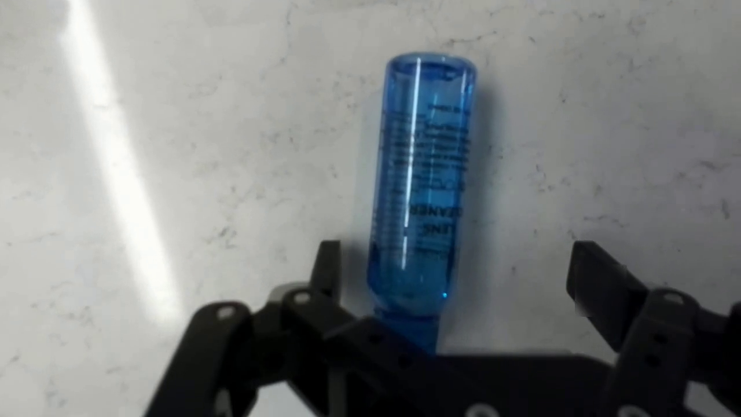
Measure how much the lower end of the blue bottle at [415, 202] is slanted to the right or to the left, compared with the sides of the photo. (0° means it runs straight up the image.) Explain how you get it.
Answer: Ends: lower [403, 349]; upper [428, 53]
Result: To the left by 5°.
